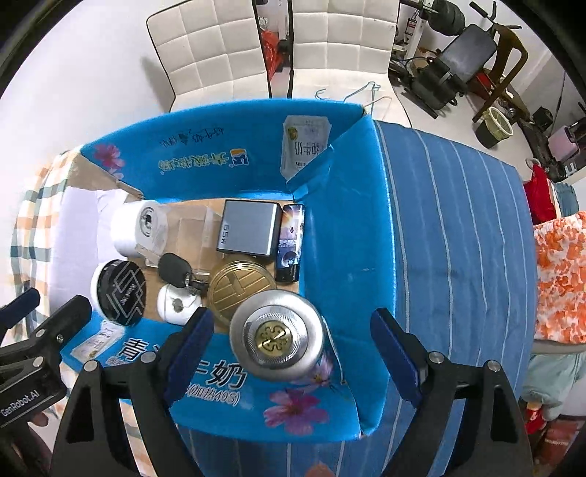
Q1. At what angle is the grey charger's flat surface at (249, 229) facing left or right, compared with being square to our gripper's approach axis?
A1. Left by 5 degrees.

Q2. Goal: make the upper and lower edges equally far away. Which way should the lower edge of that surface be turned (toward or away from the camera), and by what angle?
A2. Turn it away from the camera by 15 degrees.

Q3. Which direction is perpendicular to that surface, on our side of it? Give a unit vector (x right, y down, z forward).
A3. [-0.07, -0.21, -0.97]

